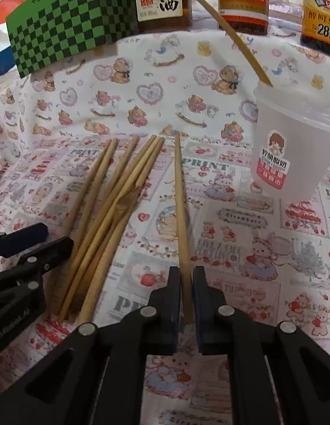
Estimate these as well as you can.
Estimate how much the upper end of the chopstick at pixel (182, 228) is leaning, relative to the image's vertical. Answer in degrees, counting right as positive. -4
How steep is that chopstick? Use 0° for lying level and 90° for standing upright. 4°
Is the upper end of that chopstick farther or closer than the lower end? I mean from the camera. farther
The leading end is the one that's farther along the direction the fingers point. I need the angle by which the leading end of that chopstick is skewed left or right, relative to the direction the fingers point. left by 5°
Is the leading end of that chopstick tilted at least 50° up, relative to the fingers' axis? nope
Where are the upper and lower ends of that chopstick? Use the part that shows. (175, 133) and (189, 324)
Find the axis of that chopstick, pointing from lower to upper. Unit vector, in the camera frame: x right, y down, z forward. (0.00, -0.72, 0.69)
